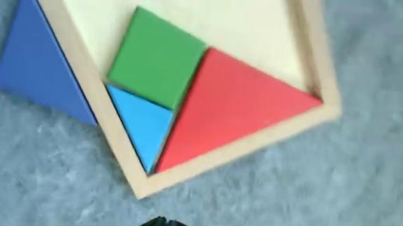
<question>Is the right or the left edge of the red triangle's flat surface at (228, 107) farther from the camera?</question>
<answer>right</answer>
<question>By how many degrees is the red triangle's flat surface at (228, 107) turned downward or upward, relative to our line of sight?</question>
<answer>7 degrees down</answer>
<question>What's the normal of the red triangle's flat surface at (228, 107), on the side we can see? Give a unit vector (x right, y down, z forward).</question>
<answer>x=0.22, y=0.13, z=-0.97</answer>
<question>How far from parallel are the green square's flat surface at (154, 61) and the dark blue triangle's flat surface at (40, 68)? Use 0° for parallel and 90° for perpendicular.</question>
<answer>2 degrees</answer>
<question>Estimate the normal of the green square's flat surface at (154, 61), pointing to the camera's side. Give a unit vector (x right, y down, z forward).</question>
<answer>x=0.22, y=0.11, z=-0.97</answer>
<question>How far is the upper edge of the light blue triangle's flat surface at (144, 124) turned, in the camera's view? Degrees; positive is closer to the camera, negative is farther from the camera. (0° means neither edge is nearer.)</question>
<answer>9</answer>
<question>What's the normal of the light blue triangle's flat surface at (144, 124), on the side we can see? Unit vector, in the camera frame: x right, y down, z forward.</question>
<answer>x=0.23, y=0.12, z=-0.97</answer>
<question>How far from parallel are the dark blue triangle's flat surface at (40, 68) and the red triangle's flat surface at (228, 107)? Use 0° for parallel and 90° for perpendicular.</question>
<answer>3 degrees</answer>
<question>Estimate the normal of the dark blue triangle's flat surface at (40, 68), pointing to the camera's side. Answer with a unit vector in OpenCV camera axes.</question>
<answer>x=0.25, y=0.10, z=-0.96</answer>
